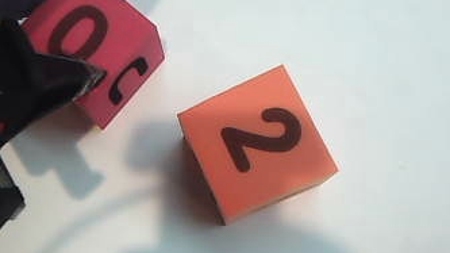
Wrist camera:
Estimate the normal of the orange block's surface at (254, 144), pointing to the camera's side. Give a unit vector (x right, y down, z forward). [-0.01, -0.22, -0.98]
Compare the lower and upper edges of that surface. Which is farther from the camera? upper
